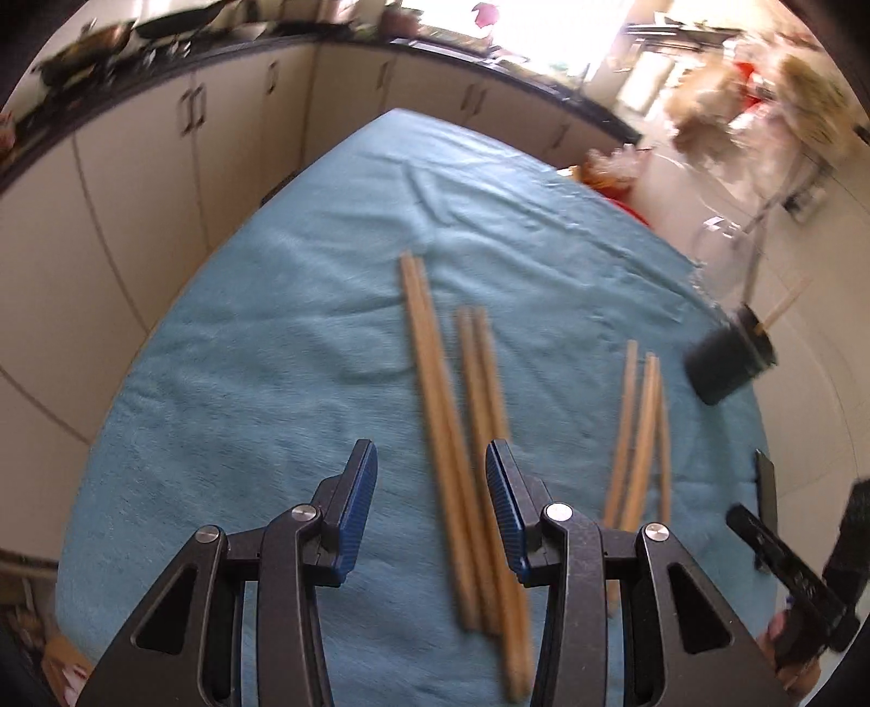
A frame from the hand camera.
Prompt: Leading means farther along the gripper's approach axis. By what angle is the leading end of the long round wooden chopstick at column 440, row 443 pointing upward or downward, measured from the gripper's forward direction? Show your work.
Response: Ends: upper column 406, row 253; lower column 475, row 630
Axis, lower to upper (right, down, forward): [-0.17, -0.84, 0.52]
Fingers: [-0.02, -0.24, 0.97]
Result: up by 44°

